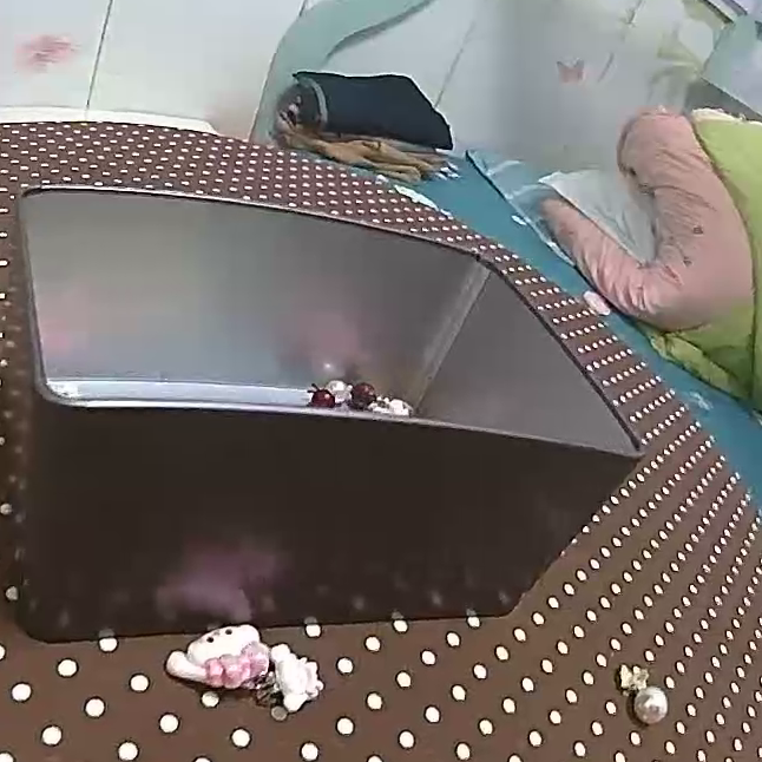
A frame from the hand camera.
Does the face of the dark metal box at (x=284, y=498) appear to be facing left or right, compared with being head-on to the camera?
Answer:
Right
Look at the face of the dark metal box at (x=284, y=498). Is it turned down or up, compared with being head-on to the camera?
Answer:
Down
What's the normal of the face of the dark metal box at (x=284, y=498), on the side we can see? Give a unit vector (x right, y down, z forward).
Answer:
(0.36, 0.62, -0.70)
